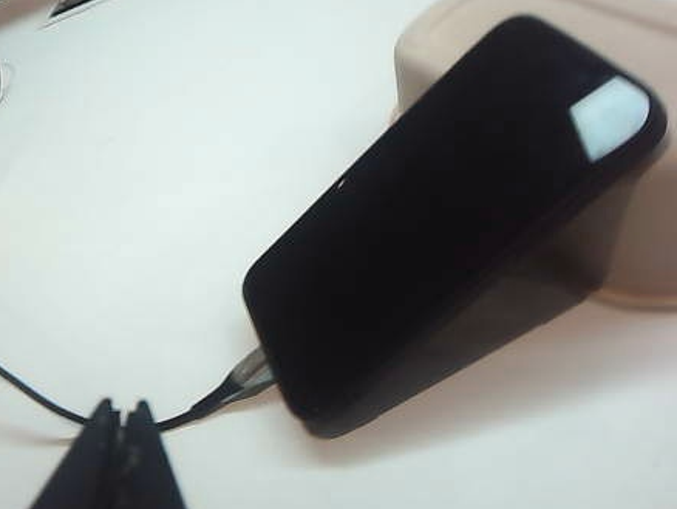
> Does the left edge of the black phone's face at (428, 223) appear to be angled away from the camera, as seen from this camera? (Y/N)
Y
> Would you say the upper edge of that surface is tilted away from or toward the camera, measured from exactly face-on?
Away
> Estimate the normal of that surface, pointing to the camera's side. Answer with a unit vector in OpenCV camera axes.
x=-0.56, y=-0.34, z=-0.75
